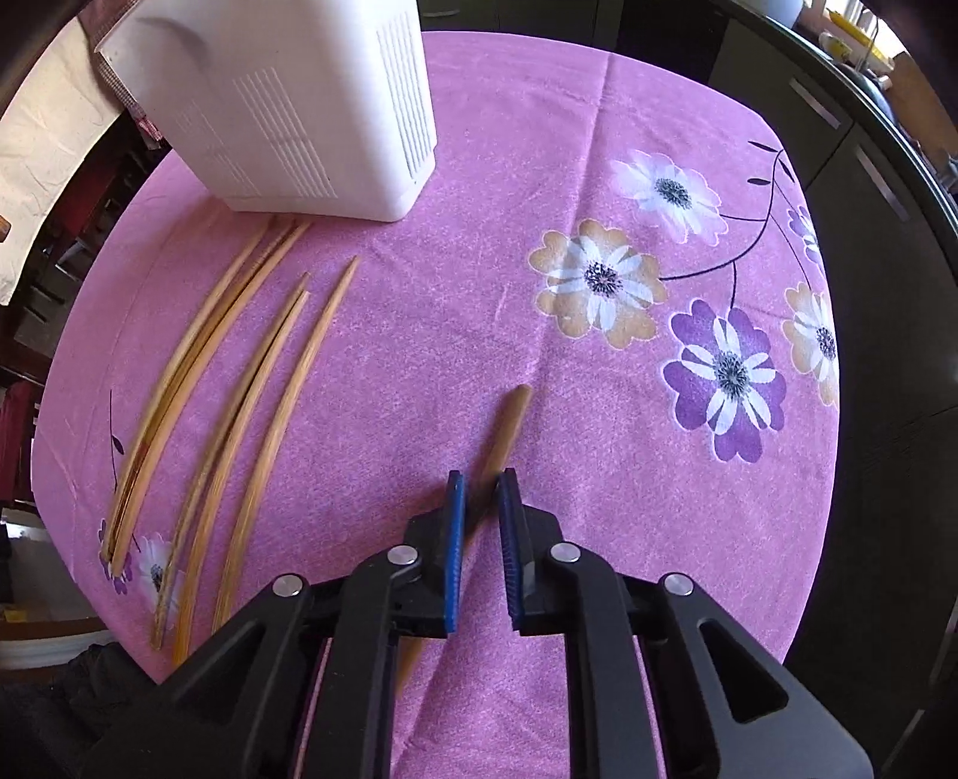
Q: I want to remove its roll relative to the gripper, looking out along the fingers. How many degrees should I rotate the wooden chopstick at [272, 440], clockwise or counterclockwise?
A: Turn it CCW by 23°
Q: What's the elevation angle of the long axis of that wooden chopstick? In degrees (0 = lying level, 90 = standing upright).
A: 1°
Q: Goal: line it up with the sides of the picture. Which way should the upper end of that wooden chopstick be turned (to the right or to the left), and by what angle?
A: Turn it left by 20°
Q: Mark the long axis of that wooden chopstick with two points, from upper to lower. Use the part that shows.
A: [359, 257] and [220, 632]
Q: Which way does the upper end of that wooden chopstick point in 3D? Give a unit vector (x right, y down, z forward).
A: [0.36, -0.91, 0.22]
